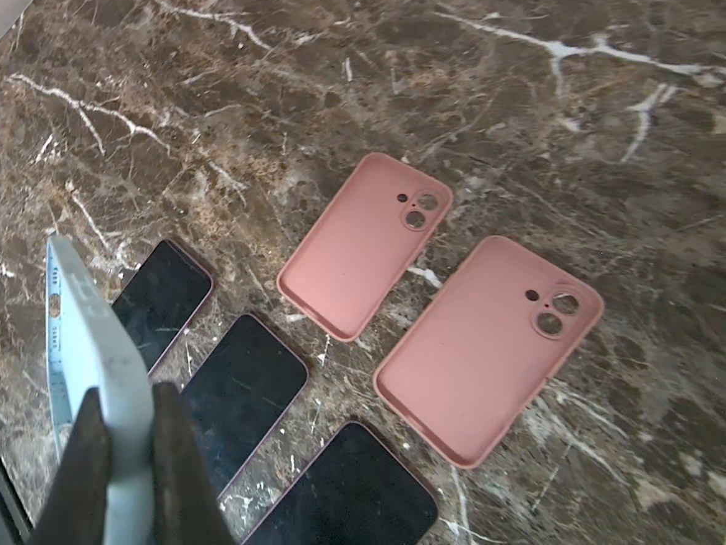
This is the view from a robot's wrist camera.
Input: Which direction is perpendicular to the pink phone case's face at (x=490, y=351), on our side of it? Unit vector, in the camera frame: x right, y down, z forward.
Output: (0.06, -0.18, -0.98)
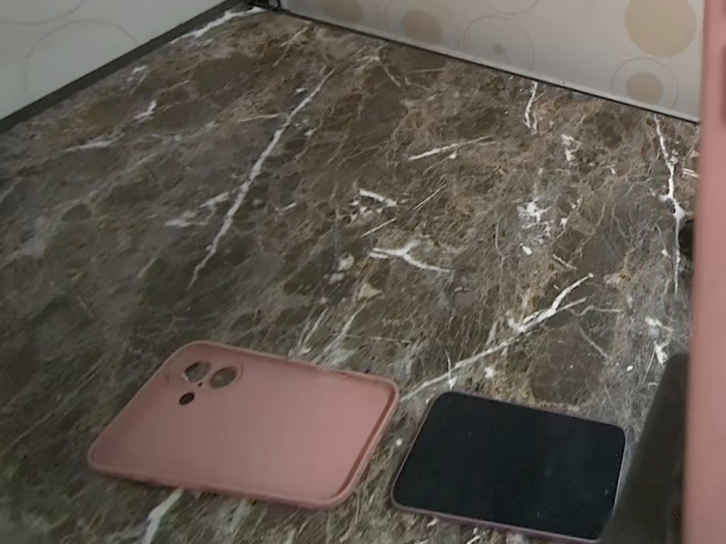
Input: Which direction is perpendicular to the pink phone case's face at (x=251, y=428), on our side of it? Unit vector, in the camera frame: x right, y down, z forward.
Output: (-0.13, -0.60, -0.79)
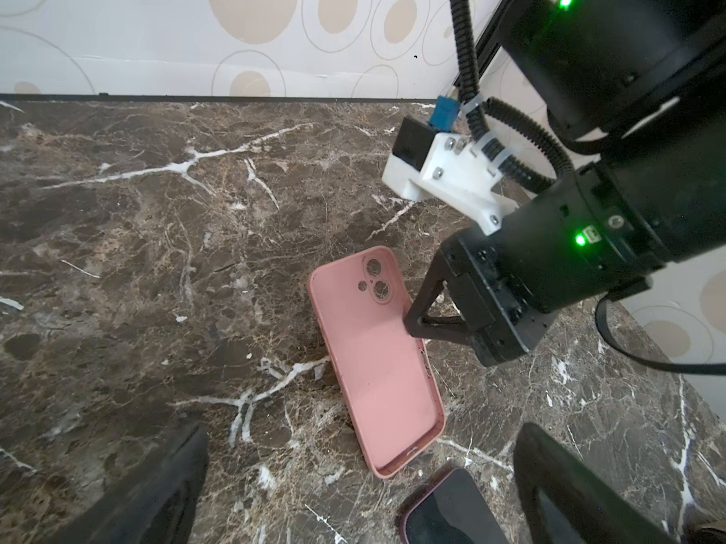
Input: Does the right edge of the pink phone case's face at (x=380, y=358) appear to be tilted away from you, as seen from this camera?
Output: yes
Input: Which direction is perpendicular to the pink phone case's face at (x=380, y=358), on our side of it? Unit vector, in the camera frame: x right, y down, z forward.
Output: (0.47, -0.10, -0.87)
